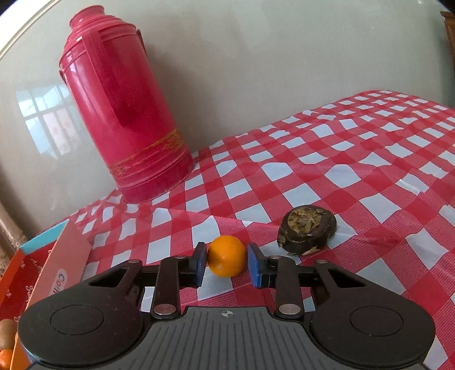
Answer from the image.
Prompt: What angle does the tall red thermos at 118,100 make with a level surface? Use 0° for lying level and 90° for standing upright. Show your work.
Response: Ends: upper 80,10; lower 167,190
Axis, lower to upper (right, down, forward): (-0.32, -0.78, -0.53)
Up: (-0.32, -0.81, -0.49)
Result: 87 degrees

